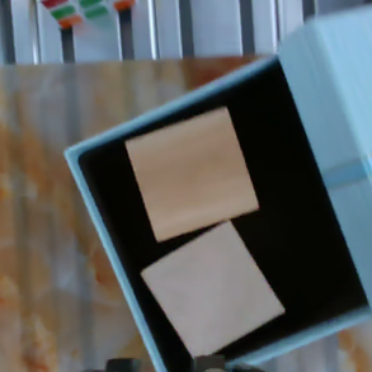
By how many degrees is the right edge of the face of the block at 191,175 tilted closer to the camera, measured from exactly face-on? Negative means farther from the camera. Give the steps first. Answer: Normal (right, down, forward): [-0.04, -0.03, -1.00]
Result: 2
